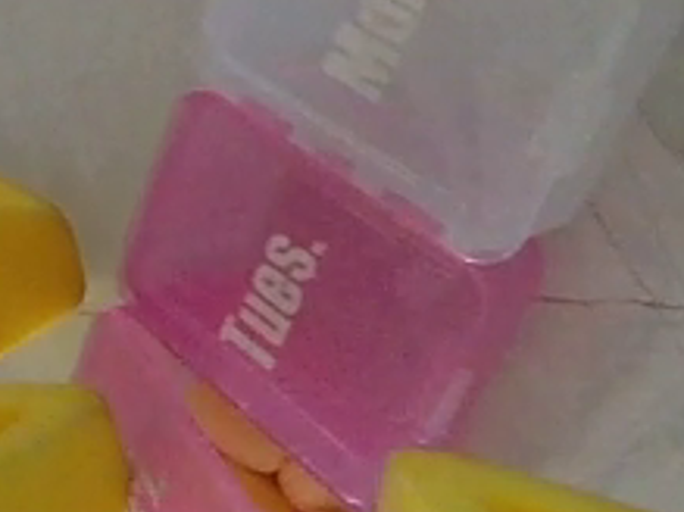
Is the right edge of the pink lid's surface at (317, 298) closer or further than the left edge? closer
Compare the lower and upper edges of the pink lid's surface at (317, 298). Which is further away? lower
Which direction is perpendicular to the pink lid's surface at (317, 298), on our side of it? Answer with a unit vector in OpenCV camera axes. x=-0.56, y=0.15, z=-0.81
